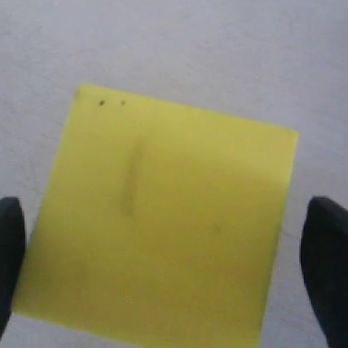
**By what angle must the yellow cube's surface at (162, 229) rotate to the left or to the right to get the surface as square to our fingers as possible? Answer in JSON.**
{"turn": "right", "degrees": 7}

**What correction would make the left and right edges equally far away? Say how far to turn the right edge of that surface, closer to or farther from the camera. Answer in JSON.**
{"turn": "farther", "degrees": 5}

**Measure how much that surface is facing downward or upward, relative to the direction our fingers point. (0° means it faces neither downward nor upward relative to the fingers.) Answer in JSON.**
{"direction": "up", "degrees": 31}

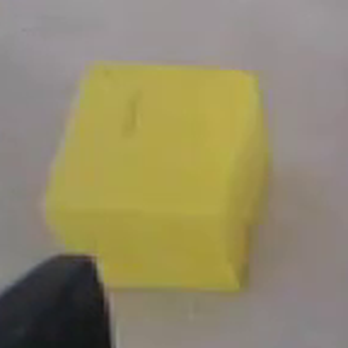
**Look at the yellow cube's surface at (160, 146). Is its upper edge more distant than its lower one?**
yep

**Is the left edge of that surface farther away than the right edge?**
yep

